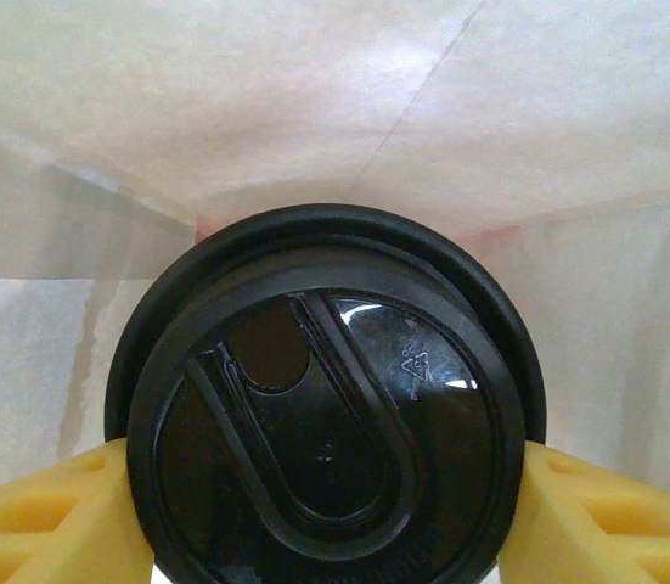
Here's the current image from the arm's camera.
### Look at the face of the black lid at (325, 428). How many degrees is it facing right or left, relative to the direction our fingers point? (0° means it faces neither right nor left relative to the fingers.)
2° right

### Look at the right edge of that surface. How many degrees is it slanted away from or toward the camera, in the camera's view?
1° away

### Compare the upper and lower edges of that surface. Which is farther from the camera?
Lower

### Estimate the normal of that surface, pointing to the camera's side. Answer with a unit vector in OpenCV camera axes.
[0.04, 0.10, -0.99]

